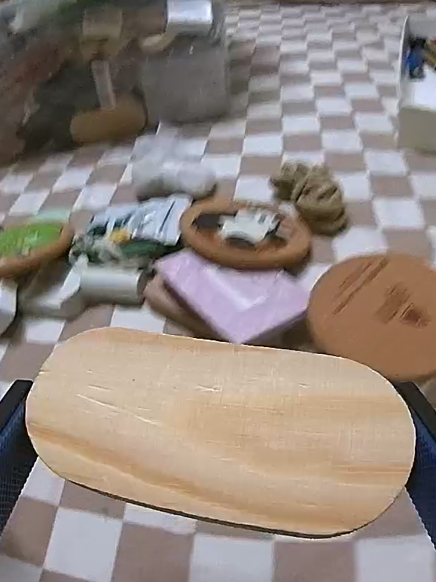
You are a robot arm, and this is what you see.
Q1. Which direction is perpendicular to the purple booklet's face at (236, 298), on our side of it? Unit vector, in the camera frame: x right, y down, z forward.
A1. [0.01, -0.79, -0.61]

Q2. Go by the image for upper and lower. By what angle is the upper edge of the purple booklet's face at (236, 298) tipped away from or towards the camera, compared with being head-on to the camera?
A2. Away from the camera by 51 degrees.

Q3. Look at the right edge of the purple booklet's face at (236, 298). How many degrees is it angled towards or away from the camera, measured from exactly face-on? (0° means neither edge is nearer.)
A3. Away from the camera by 3 degrees.

